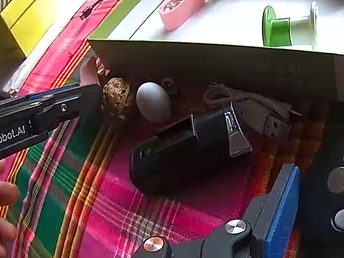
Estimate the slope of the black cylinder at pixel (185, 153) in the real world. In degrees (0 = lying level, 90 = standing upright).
4°
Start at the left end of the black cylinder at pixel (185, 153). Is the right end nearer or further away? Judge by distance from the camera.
Nearer
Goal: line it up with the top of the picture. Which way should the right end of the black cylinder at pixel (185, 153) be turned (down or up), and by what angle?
Turn it down by 28°
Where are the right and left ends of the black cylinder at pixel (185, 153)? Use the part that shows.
(240, 124) and (131, 182)
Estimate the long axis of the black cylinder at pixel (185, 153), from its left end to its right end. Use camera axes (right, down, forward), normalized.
[0.83, -0.43, -0.36]
